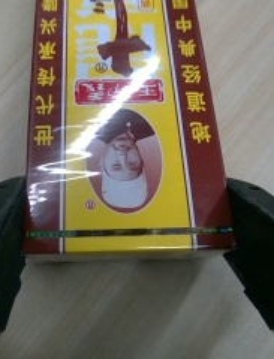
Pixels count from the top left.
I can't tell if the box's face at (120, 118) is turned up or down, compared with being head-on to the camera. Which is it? Up.
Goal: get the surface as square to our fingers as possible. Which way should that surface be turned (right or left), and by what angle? Turn it 2 degrees right.
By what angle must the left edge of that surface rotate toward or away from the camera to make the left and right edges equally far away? Turn it 2 degrees away from the camera.
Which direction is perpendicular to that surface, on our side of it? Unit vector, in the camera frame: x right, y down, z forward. (0.08, -0.37, -0.93)
